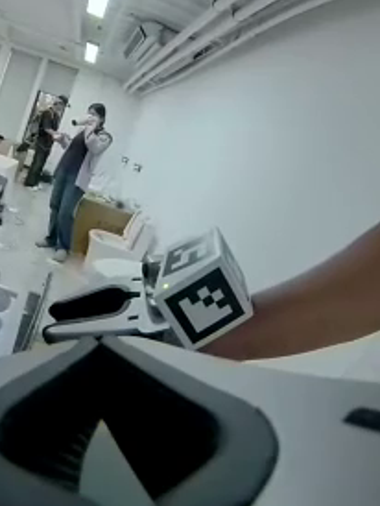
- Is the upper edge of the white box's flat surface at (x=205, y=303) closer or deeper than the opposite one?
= Closer.
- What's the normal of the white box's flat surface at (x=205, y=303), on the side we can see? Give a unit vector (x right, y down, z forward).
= (0.23, 0.28, -0.93)
